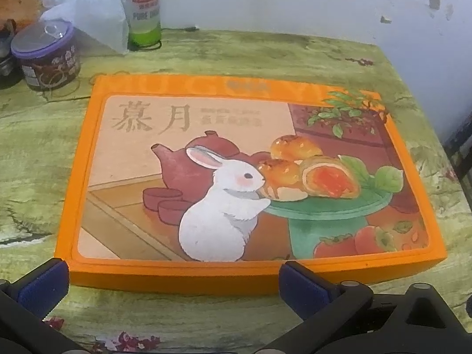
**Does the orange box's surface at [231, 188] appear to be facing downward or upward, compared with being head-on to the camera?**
upward

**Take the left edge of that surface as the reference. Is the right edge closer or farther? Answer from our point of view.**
farther

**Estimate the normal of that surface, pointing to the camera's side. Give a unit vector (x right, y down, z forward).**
[0.15, -0.58, -0.80]

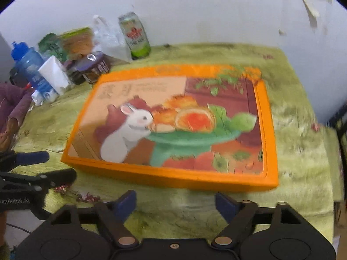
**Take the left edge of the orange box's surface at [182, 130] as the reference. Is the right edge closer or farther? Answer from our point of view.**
closer

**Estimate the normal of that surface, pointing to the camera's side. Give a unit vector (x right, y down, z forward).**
[-0.20, -0.56, -0.81]

